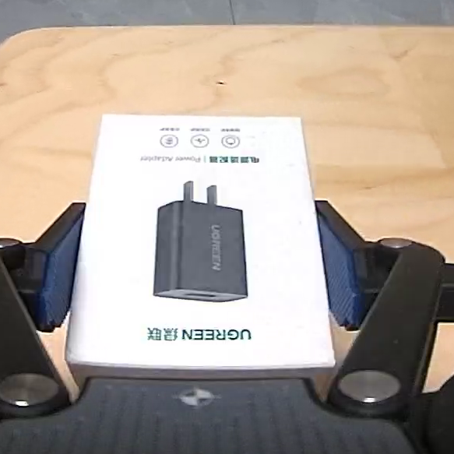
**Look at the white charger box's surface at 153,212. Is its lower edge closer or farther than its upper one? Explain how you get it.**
Normal (right, down, forward): [0.04, -0.60, -0.80]
Result: Closer.

